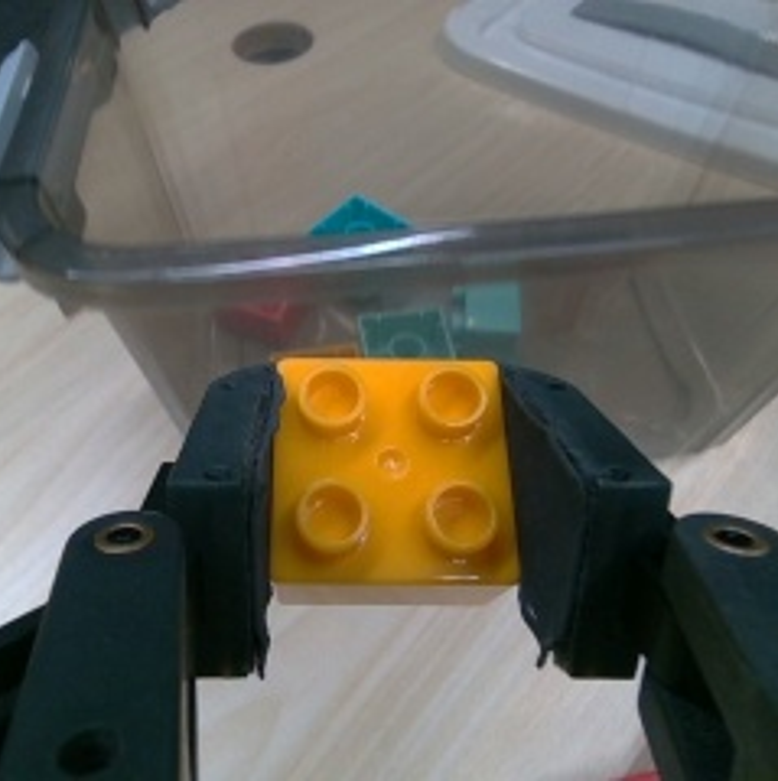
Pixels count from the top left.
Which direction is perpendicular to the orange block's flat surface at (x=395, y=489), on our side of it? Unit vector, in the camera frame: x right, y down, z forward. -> (0.10, -0.47, -0.88)
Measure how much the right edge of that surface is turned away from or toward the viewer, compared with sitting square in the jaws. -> away by 1 degree
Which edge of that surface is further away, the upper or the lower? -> upper
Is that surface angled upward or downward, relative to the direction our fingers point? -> up
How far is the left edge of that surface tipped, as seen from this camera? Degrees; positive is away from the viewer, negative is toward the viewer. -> -7
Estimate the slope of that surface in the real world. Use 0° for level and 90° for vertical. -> 9 degrees
